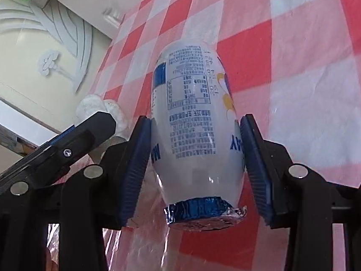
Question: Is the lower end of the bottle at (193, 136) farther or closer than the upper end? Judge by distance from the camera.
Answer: closer

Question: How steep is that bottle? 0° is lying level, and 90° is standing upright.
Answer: 6°

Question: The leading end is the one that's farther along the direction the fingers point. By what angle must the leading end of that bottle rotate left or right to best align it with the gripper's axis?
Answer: turn it 5° right

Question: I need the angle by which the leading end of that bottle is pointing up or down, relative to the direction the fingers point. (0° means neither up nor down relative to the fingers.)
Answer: 35° up

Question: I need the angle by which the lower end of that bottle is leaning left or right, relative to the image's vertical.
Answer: 4° right

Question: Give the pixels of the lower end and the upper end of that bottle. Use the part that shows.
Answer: (199, 230) and (187, 40)

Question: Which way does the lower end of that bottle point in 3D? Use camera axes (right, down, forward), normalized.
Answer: [0.03, 0.92, -0.39]

